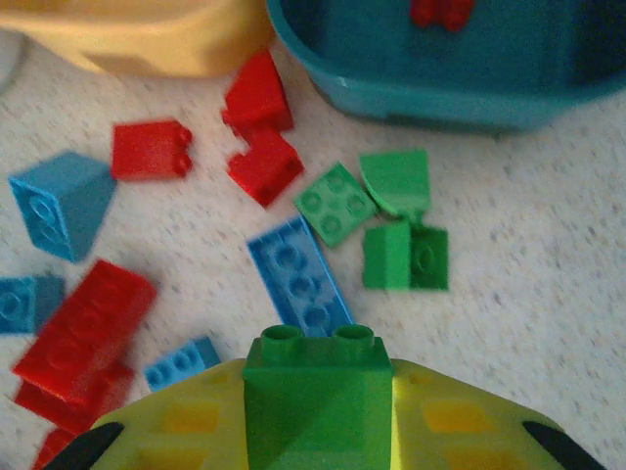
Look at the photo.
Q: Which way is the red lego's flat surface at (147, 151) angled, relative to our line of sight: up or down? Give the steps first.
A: Normal (right, down, forward): [-0.14, -0.11, -0.98]
Result: up
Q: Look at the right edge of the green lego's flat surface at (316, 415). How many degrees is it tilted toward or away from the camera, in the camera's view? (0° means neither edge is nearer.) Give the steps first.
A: Normal (right, down, forward): [-0.03, 0.13, -0.99]
Result: 1° toward
